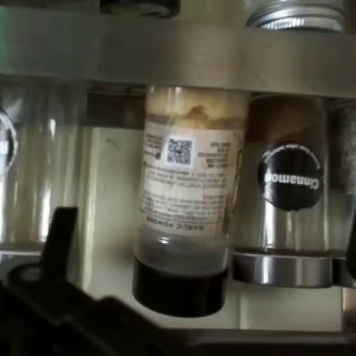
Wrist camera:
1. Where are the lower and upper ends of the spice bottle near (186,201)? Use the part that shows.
(179,317) and (193,87)
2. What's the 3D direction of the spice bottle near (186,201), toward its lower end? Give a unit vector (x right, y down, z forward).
x=-0.06, y=1.00, z=0.00
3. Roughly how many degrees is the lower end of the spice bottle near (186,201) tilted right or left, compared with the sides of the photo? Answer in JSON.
{"direction": "left", "degrees": 4}
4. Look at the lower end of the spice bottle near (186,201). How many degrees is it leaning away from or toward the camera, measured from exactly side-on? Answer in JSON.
{"direction": "away", "degrees": 3}
